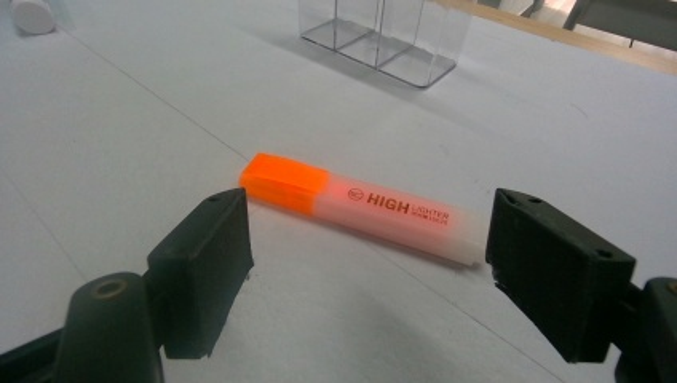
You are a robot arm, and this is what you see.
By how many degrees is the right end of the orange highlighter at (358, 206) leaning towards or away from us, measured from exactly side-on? 8° towards
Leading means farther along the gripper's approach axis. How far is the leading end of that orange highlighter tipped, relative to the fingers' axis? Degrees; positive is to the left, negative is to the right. 74
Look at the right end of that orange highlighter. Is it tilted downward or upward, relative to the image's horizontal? Down
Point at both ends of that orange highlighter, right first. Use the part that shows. (480, 243) and (242, 170)
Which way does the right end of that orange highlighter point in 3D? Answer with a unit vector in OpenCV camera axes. x=0.94, y=0.28, z=-0.19
